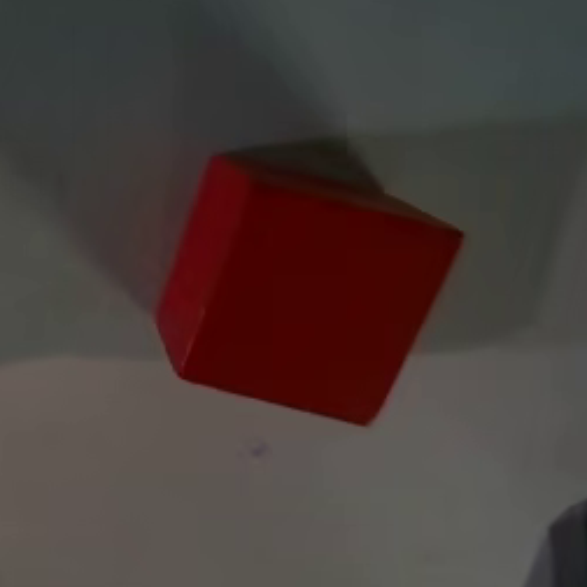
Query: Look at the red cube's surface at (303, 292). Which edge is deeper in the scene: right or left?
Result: Right
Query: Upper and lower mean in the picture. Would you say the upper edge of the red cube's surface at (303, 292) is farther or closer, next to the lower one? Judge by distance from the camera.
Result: Closer
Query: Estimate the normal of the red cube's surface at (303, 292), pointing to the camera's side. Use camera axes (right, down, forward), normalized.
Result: (0.24, 0.27, -0.93)
